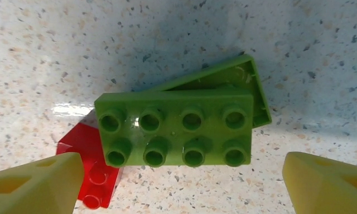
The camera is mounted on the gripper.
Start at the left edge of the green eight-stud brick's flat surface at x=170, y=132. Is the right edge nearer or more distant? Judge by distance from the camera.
Nearer
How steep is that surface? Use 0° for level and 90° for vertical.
2°
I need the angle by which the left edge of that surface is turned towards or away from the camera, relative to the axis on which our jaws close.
6° away
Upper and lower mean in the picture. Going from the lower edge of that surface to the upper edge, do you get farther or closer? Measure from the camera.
Closer
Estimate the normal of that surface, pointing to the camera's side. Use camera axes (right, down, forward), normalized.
x=-0.11, y=0.41, z=-0.91
